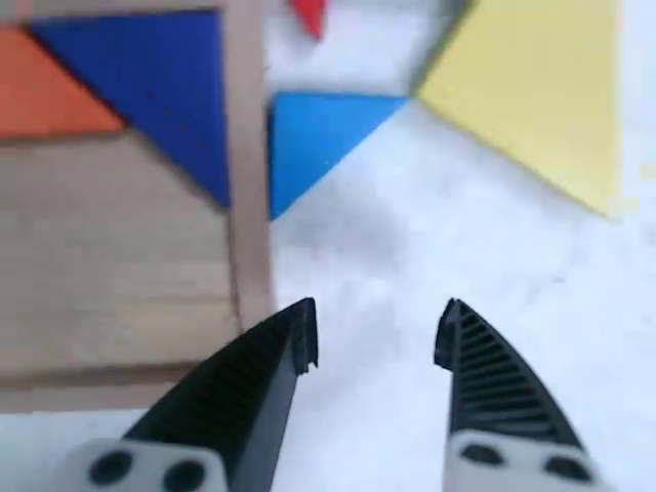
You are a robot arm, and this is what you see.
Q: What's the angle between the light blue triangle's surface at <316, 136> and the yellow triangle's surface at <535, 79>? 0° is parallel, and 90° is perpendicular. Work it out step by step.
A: Normal (right, down, forward): [0.02, 0.35, -0.94]
Other normal: [0.02, 0.32, -0.95]
Result: 2 degrees
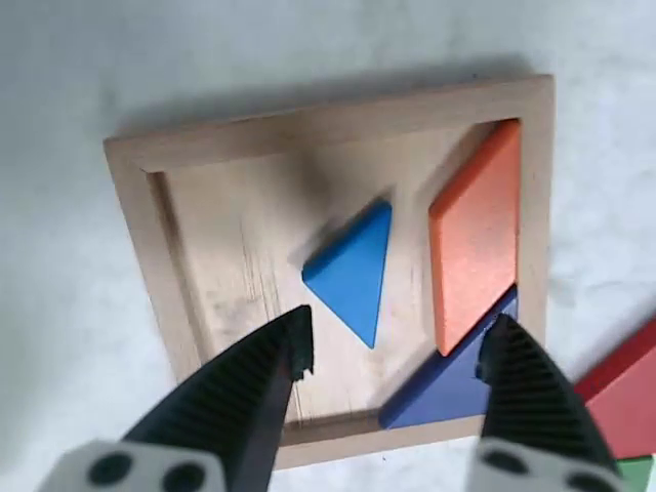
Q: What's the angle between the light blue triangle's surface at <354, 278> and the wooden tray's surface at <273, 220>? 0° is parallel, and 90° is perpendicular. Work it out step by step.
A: Normal (right, down, forward): [0.15, 0.40, -0.91]
Other normal: [0.08, 0.41, -0.91]
Result: 4 degrees
